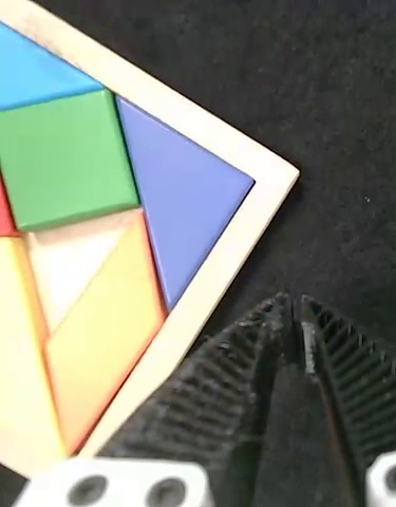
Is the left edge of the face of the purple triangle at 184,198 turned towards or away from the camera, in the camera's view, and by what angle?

14 degrees away.

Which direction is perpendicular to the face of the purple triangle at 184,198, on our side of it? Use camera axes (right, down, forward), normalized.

x=-0.21, y=0.00, z=-0.98

